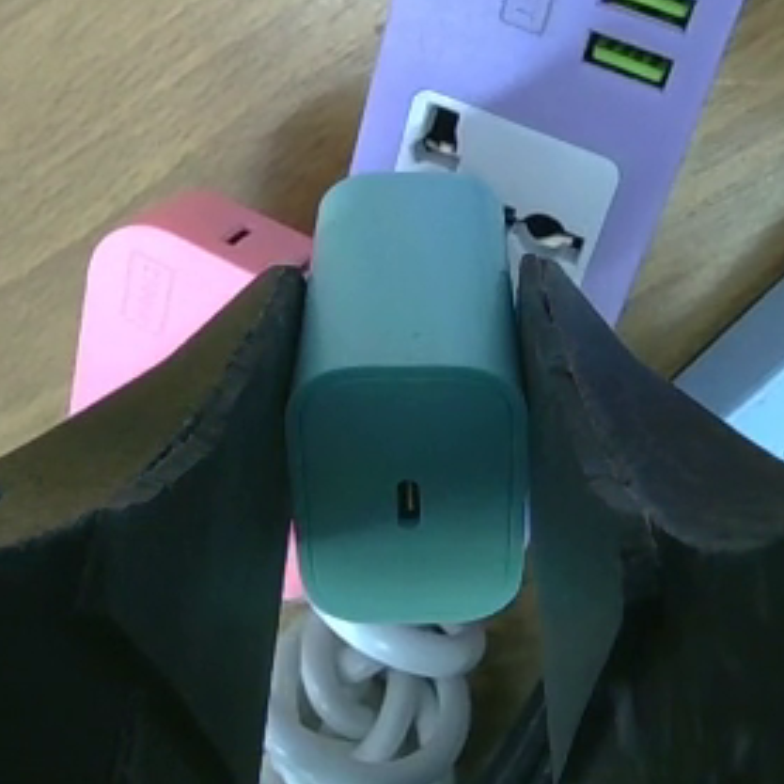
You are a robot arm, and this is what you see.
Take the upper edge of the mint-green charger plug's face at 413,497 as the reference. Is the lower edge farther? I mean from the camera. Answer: Yes.
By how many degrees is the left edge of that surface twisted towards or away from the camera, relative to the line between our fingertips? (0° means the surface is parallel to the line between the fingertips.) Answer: 0 degrees.
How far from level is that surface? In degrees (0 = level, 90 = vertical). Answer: 19 degrees.
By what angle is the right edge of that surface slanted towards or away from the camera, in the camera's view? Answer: 2 degrees towards.
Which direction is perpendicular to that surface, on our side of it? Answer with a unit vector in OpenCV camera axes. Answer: x=-0.04, y=0.61, z=-0.79
